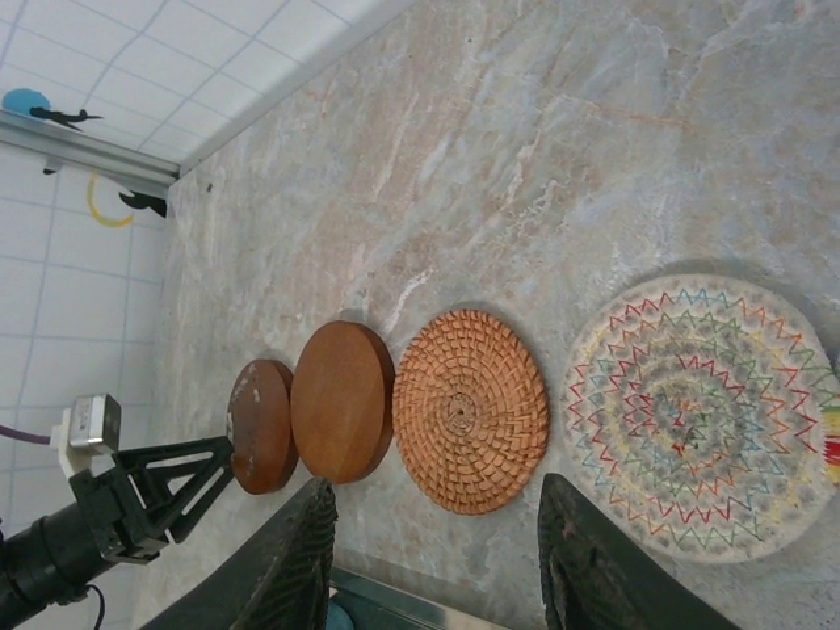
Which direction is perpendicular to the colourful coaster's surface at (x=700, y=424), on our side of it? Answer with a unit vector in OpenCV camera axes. (-0.71, -0.13, -0.69)
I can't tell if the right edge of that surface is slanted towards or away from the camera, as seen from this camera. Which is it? towards
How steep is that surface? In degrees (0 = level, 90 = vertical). 1 degree
